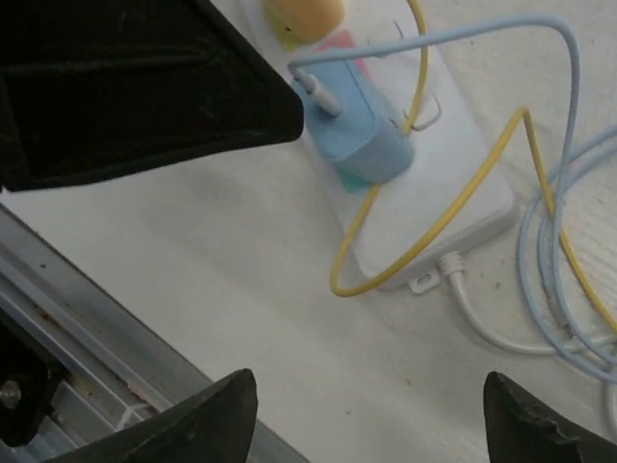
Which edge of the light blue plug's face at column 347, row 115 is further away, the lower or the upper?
upper
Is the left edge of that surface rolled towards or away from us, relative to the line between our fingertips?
away
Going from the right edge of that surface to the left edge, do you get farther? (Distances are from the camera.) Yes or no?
yes
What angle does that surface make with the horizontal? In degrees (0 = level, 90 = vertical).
8°
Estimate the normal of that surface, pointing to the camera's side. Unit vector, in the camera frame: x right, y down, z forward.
x=-0.39, y=-0.10, z=-0.92
